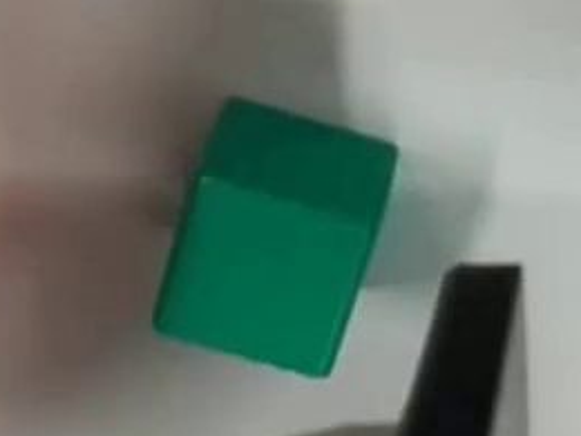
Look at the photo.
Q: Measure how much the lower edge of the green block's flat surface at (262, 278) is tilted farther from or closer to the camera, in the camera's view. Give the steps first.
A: Normal (right, down, forward): x=-0.14, y=0.47, z=-0.87
Result: 30 deg farther
